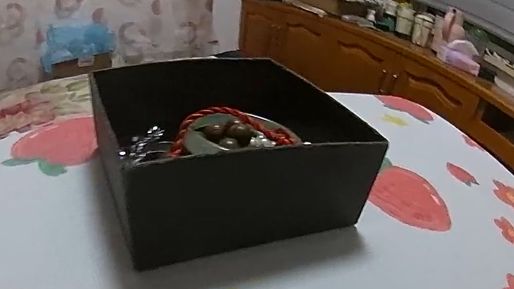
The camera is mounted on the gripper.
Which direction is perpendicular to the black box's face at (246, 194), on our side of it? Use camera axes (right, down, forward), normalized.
(0.44, 0.49, -0.75)
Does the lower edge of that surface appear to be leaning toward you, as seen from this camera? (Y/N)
N
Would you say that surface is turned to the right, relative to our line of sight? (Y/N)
Y
